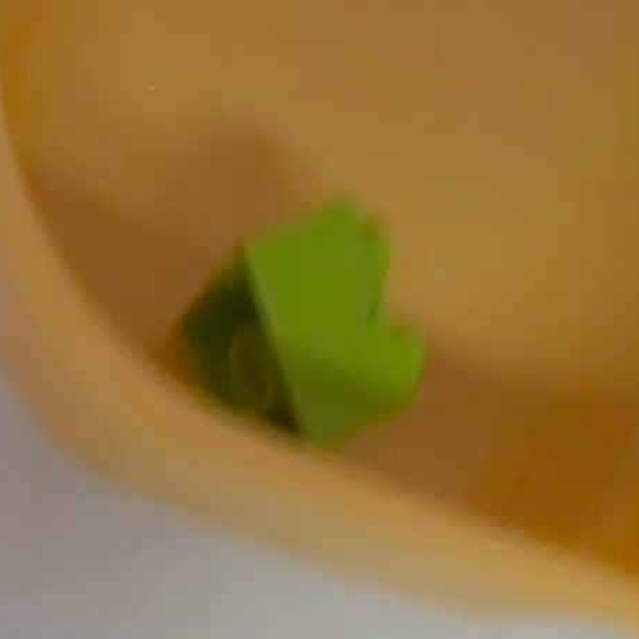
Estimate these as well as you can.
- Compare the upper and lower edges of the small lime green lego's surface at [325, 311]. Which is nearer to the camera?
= The lower edge
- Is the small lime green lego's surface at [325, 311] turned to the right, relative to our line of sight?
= Yes
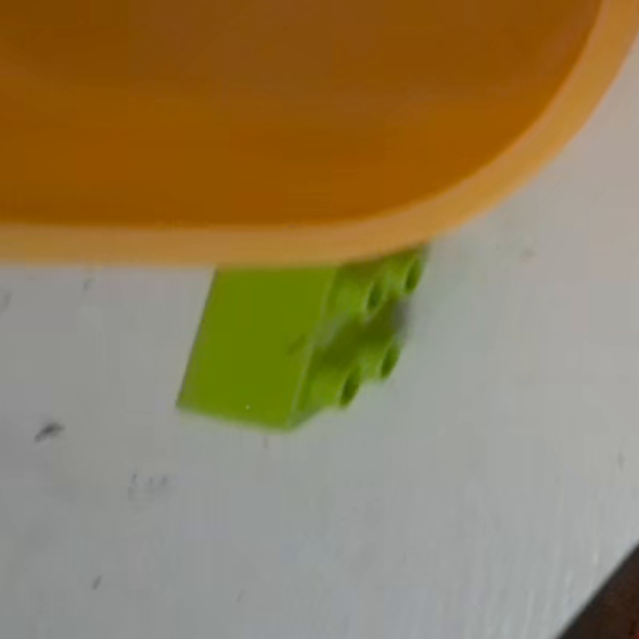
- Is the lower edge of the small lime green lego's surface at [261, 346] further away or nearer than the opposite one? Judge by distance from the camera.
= Further away
